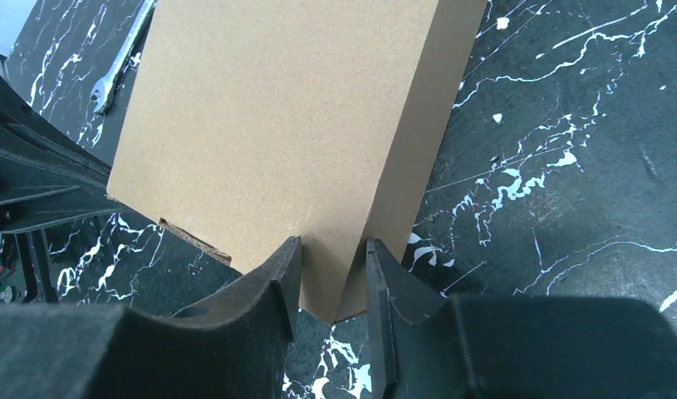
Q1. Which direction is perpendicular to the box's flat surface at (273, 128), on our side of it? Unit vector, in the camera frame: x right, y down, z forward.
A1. x=-0.50, y=-0.10, z=-0.86

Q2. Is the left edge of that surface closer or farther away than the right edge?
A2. farther away

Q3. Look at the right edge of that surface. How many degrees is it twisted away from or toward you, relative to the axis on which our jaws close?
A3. toward by 28 degrees

